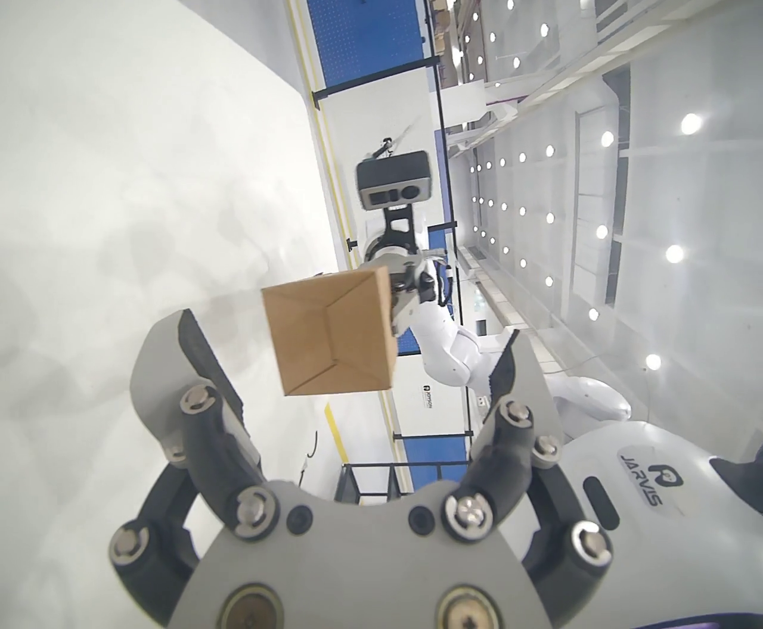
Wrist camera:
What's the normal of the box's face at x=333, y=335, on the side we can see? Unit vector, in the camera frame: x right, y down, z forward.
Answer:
(-0.14, 0.28, -0.95)
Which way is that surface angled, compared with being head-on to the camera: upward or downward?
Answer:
down
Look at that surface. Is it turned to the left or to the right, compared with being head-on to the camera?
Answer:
left
